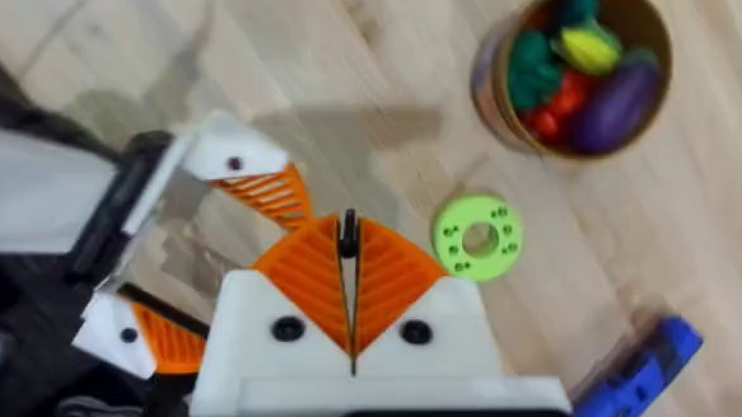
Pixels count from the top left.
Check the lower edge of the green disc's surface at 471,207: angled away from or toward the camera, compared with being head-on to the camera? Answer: Away
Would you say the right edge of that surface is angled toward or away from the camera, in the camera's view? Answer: Away
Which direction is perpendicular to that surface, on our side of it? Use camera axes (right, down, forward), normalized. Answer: (0.13, 0.18, -0.97)
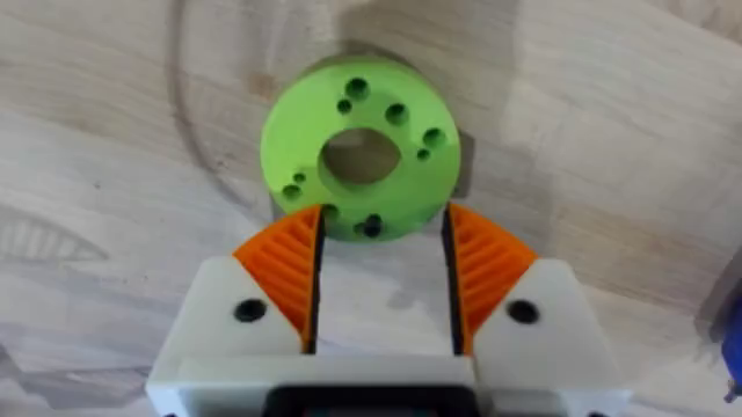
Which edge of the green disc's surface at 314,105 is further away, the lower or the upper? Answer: Lower
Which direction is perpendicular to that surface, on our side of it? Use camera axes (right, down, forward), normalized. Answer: (-0.01, 0.53, -0.84)
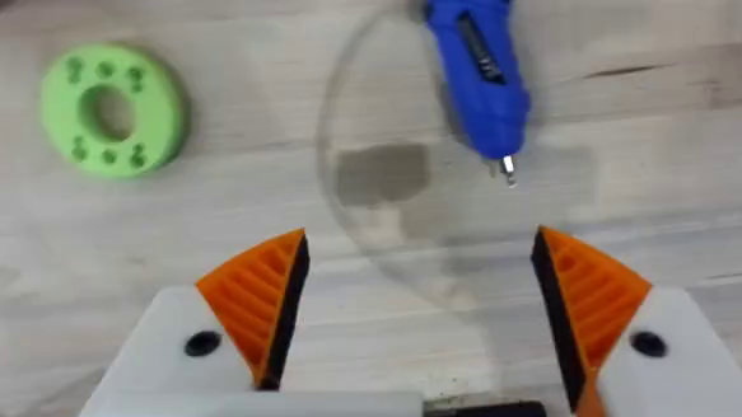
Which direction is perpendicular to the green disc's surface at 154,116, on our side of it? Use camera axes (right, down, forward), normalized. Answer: (-0.07, 0.27, -0.96)
